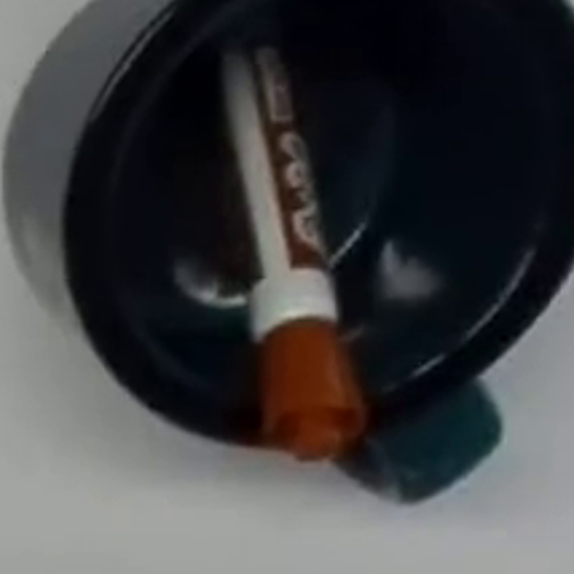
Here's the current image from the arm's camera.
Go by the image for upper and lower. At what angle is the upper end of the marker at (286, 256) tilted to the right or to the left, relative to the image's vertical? To the left by 8 deg
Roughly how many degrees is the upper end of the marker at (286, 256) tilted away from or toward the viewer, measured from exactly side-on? Away from the viewer by 34 deg
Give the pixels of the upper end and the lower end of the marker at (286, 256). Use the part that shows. (256, 40) and (315, 463)
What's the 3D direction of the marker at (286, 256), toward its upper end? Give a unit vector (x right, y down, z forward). (-0.16, -0.83, 0.54)
